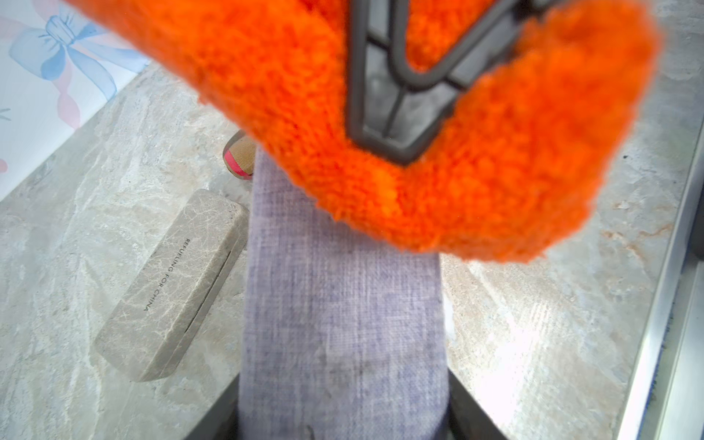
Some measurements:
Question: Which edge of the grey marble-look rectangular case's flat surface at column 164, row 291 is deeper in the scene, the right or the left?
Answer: The left edge

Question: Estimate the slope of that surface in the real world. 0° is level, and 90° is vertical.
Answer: 1°

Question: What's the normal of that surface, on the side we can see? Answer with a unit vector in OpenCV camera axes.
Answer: [-0.14, -0.41, -0.90]

